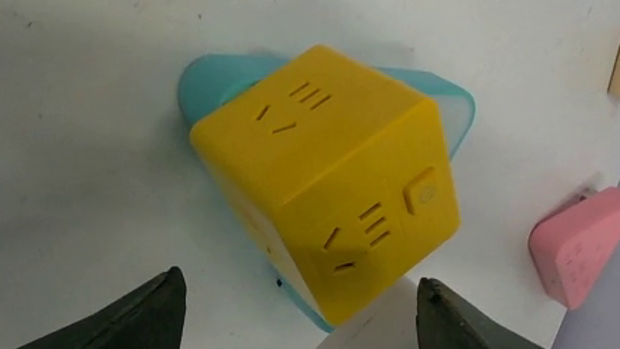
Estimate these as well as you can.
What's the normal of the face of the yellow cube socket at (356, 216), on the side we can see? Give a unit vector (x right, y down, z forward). [0.52, 0.41, -0.74]
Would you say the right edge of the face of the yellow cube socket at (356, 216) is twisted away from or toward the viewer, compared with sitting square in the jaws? away
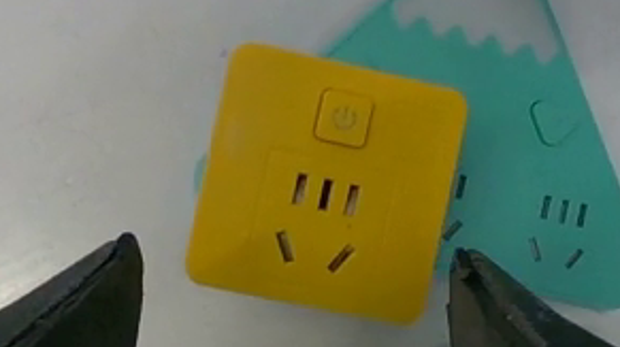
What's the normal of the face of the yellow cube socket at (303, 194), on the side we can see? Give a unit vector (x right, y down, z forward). [0.04, 0.02, -1.00]
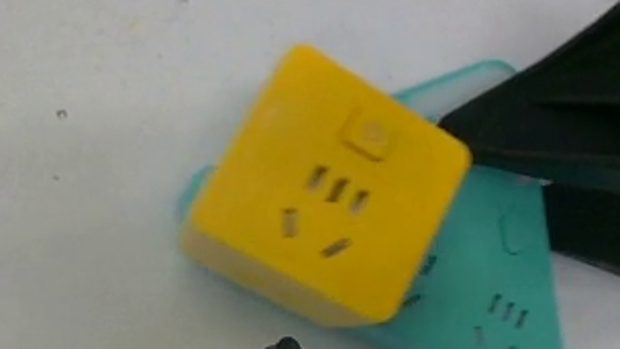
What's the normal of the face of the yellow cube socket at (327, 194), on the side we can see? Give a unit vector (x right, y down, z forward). [0.19, -0.21, -0.96]
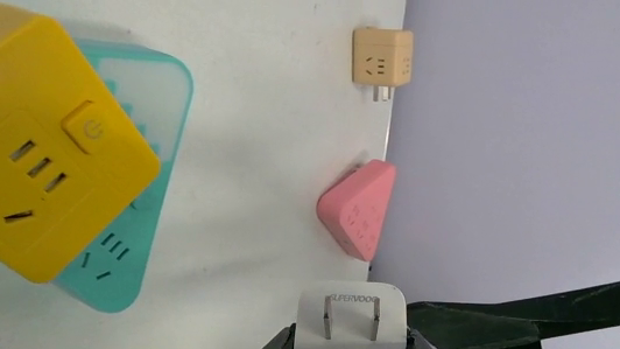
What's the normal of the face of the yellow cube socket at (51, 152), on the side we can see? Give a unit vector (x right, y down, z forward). [0.77, 0.25, -0.58]
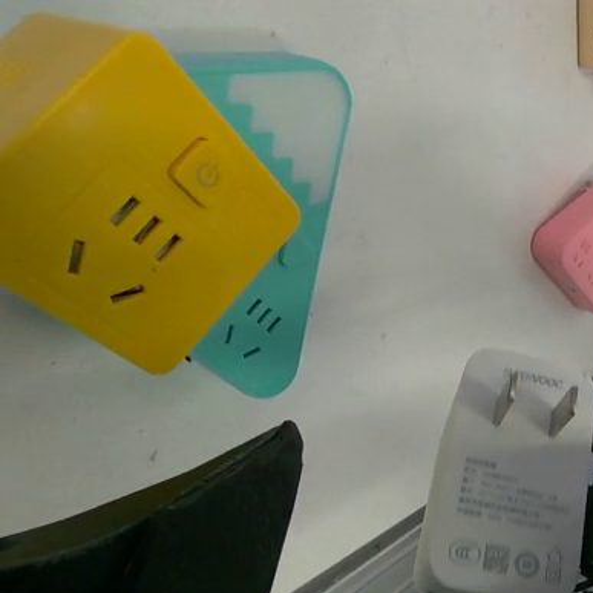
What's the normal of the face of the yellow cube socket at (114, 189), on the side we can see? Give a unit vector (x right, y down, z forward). [0.54, 0.30, -0.78]
